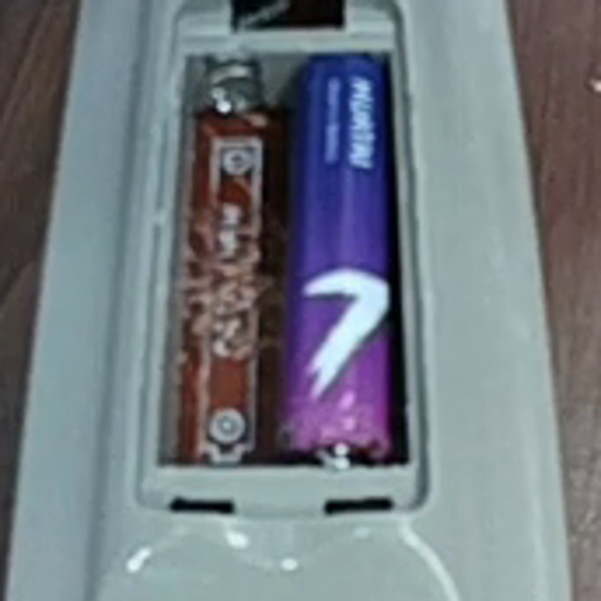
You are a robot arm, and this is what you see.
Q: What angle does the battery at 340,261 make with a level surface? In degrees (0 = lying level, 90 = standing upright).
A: 7 degrees.
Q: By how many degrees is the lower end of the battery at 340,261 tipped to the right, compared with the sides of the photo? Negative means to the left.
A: 0
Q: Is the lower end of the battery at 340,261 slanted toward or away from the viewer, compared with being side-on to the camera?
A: Toward the viewer.
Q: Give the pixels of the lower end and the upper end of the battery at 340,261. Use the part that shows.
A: 339,466 and 340,57
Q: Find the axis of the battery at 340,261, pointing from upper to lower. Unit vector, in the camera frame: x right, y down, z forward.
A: (-0.02, 0.89, -0.46)
